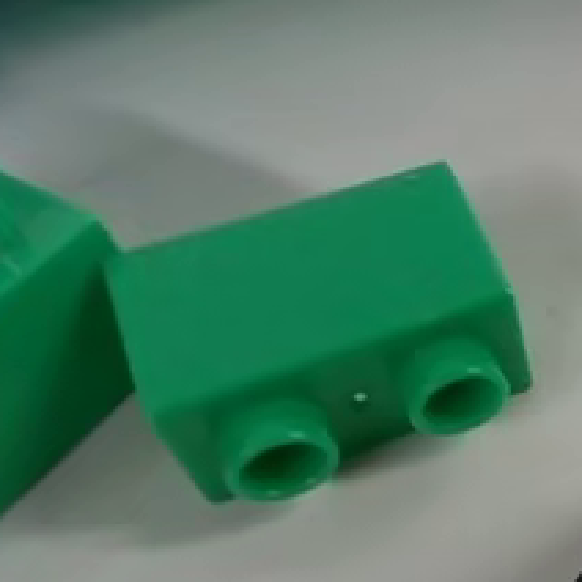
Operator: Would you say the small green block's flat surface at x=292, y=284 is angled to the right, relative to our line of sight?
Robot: nope
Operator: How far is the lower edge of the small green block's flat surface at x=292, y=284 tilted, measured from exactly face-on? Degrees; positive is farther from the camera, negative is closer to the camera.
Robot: -42
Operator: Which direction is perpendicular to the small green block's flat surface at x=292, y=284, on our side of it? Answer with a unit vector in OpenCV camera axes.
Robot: x=-0.28, y=-0.64, z=-0.72
